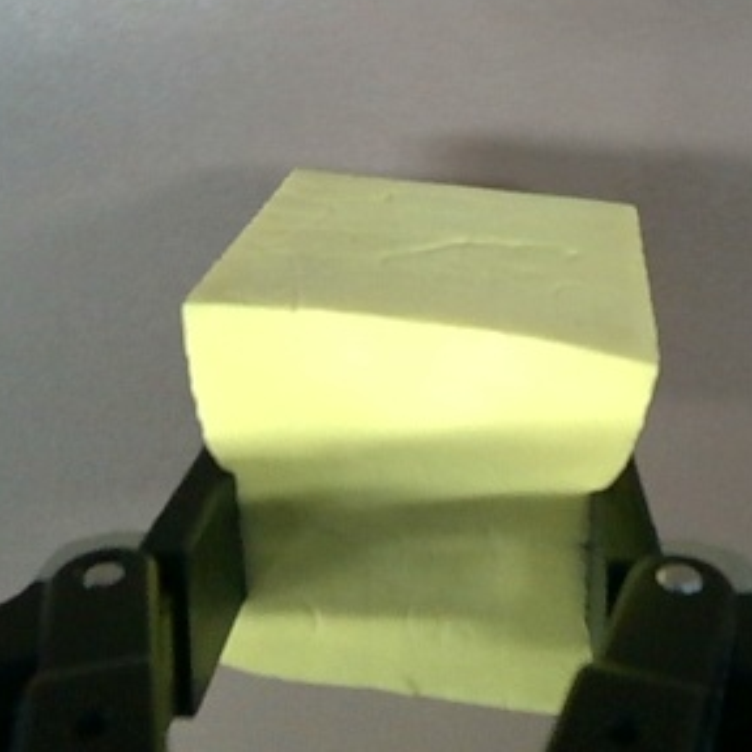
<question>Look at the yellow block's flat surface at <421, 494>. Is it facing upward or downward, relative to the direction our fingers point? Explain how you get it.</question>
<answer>Normal (right, down, forward): [-0.17, 0.47, -0.87]
Fingers: [0.10, -0.31, 0.94]
Result: down</answer>
